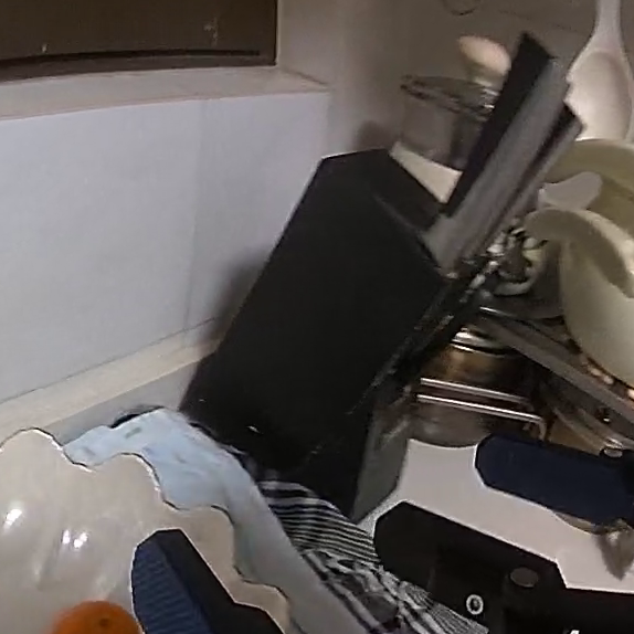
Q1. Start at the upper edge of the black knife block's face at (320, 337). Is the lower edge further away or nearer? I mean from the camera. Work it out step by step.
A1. Normal (right, down, forward): x=-0.54, y=0.26, z=-0.80
Result: further away

